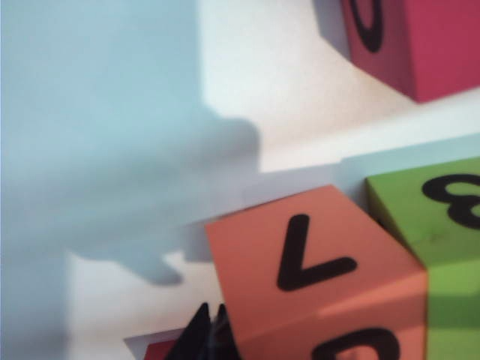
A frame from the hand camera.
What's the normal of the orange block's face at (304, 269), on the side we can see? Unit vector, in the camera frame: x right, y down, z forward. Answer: (-0.23, -0.86, -0.45)
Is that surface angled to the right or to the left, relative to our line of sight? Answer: Left.
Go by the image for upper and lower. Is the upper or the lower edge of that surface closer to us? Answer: Lower.
